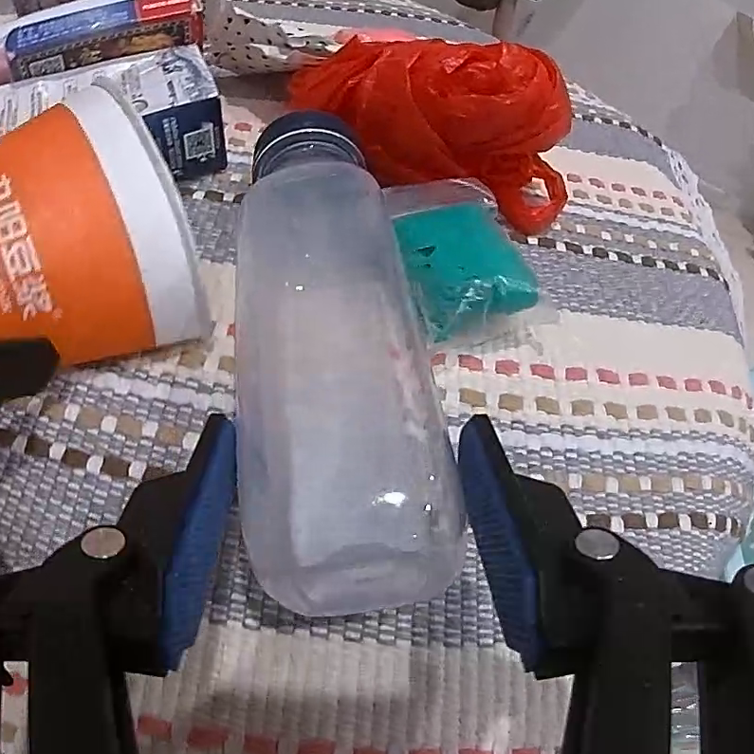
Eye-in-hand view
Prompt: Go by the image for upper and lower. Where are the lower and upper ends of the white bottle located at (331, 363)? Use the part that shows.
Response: (360, 612) and (305, 111)

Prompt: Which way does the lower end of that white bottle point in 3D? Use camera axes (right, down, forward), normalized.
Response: [0.14, 0.81, -0.57]

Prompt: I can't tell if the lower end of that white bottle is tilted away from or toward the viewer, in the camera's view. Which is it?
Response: toward the viewer

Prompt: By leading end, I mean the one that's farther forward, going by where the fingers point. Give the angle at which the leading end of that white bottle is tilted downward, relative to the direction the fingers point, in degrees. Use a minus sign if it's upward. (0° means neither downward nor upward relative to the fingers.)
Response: -32

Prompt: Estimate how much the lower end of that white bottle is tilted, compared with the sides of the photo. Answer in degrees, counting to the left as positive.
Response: -6

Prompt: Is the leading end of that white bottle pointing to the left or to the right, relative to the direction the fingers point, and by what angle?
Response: to the left by 7 deg

